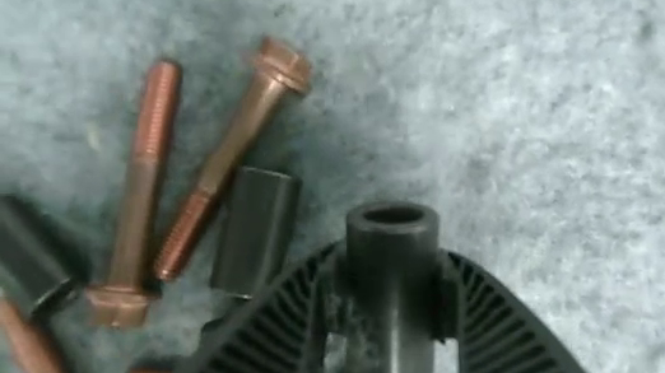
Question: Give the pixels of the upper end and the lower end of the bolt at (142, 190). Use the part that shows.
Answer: (166, 61) and (116, 326)

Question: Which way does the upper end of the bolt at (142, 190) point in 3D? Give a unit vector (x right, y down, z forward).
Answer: (0.13, -0.99, 0.09)

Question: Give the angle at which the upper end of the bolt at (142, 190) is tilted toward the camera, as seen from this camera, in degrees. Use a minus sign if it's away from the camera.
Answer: -3

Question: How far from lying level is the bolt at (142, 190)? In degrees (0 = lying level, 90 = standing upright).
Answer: 3°.

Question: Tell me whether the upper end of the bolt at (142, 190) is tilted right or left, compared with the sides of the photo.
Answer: Right.

